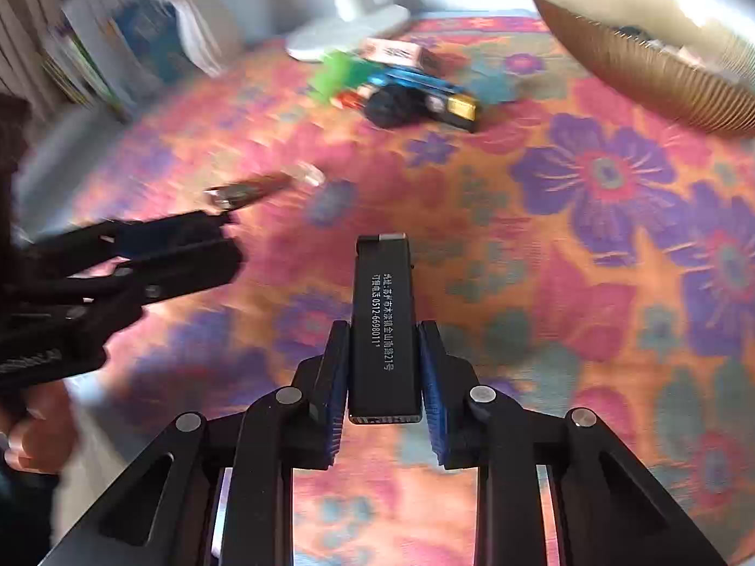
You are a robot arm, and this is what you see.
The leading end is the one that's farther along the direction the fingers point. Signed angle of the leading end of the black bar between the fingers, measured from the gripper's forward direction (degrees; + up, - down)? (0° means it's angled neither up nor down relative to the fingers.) 29
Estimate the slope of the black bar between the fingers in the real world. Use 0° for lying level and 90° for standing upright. 10°
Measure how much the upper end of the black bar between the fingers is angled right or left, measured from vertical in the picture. 0°
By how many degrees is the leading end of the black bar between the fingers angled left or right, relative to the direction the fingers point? 0°
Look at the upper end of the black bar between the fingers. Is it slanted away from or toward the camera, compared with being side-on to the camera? away from the camera
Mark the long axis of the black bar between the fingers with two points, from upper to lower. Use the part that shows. (383, 234) and (383, 424)
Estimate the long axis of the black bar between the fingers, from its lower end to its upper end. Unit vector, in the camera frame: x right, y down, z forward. x=0.01, y=-0.77, z=0.64
